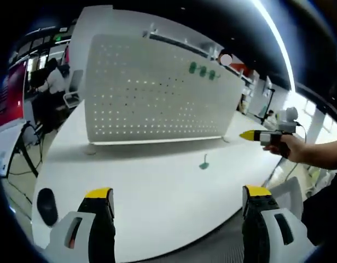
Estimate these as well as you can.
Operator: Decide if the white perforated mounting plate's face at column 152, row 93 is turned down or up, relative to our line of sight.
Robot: down
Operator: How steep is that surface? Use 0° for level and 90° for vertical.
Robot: 90 deg
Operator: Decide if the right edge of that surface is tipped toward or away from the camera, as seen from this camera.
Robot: away
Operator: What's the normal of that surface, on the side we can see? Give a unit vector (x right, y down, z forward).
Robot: (0.39, 0.51, -0.77)
